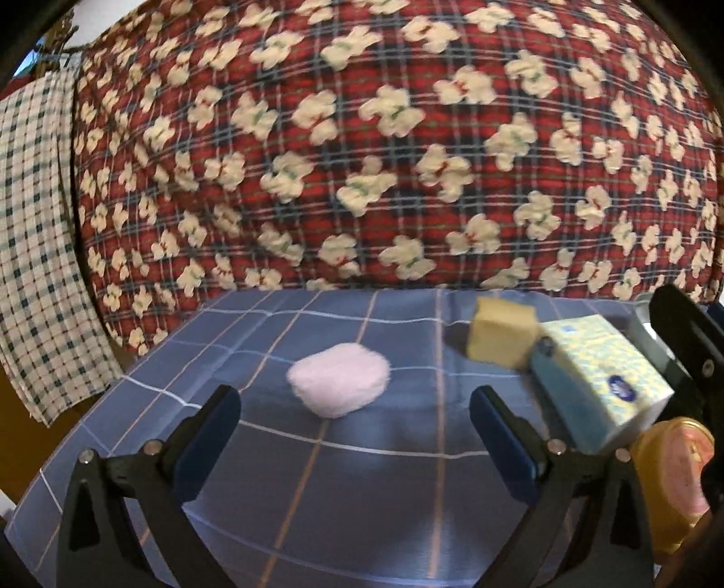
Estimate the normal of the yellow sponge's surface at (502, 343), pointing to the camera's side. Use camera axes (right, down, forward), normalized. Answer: (-0.40, 0.48, -0.78)
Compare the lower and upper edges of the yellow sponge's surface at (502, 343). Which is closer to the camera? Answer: upper
